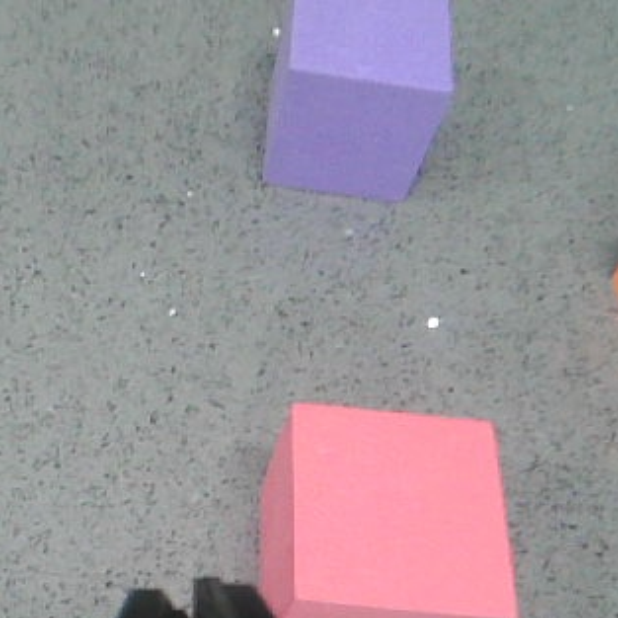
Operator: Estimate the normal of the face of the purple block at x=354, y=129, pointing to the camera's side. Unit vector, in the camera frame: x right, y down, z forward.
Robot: (-0.03, 0.81, -0.59)
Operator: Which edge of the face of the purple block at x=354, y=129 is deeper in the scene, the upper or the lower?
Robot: lower
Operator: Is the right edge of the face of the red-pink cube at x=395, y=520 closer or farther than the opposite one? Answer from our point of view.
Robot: farther
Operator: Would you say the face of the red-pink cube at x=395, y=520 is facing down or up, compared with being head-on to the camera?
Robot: up
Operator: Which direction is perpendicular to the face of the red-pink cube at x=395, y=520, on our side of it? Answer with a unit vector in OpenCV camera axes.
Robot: (0.20, -0.58, -0.79)
